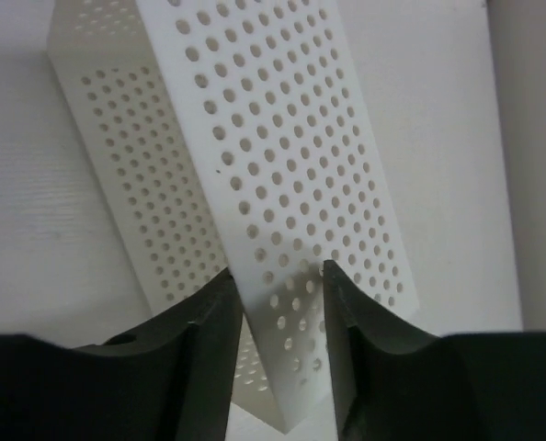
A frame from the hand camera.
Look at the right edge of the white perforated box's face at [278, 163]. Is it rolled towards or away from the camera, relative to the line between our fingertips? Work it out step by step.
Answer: Normal (right, down, forward): (0.60, -0.05, -0.80)
Line between the fingertips: (1.00, -0.01, -0.07)
Result: Away from the camera.
